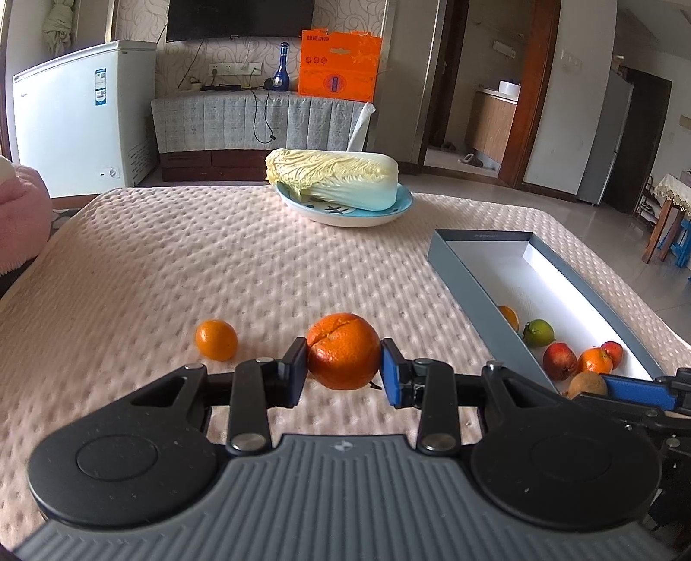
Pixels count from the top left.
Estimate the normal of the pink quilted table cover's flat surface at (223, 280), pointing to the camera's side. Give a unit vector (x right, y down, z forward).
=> x=0.13, y=-0.79, z=-0.60
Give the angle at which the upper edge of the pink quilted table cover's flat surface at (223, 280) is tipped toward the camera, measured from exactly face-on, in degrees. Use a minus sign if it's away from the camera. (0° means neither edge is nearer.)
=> -53
